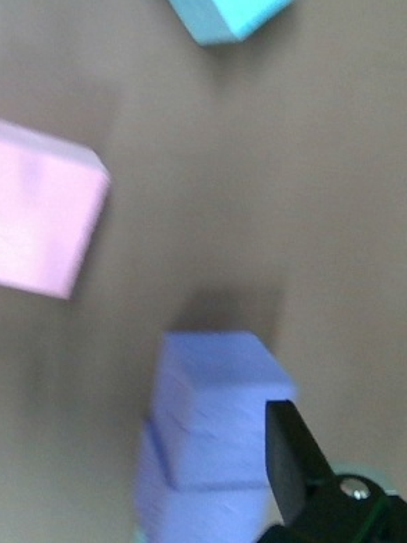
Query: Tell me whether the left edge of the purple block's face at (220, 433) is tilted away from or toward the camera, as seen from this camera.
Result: Toward the camera.
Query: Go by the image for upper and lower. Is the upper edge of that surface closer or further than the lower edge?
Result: Closer.
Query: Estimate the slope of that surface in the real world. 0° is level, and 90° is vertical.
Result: 2°.
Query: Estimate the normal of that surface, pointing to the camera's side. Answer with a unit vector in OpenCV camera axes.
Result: (0.29, 0.35, -0.89)
